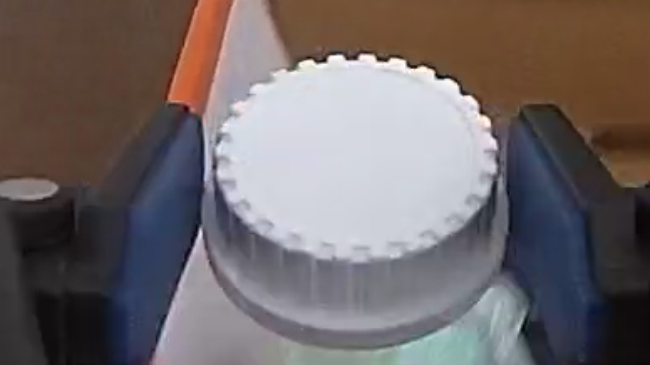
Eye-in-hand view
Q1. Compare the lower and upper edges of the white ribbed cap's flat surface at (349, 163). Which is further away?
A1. Upper

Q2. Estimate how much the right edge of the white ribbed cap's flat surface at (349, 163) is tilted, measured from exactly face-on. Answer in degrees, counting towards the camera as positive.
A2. 5

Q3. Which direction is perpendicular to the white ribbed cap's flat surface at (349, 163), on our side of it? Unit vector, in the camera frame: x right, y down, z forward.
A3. (-0.08, -0.65, -0.76)

